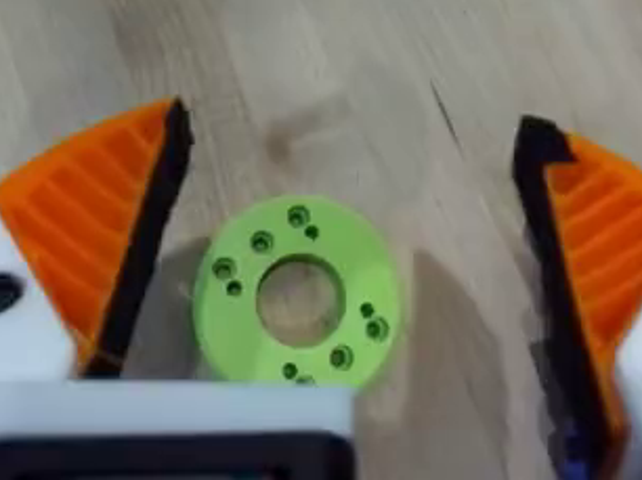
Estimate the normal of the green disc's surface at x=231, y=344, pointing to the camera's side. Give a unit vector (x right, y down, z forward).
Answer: x=0.17, y=-0.12, z=-0.98
